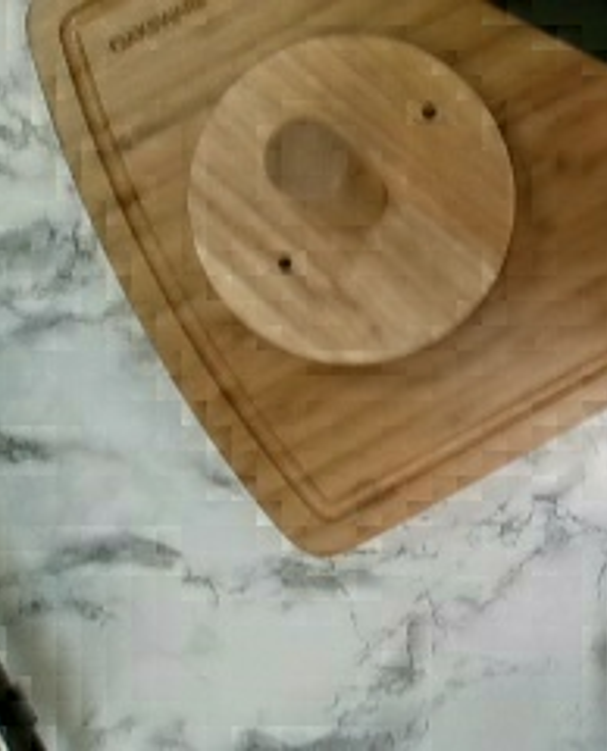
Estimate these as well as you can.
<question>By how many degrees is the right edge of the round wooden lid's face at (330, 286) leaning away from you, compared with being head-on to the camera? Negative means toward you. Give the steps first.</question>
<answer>Normal (right, down, forward): x=-0.29, y=-0.04, z=-0.96
Result: -15</answer>
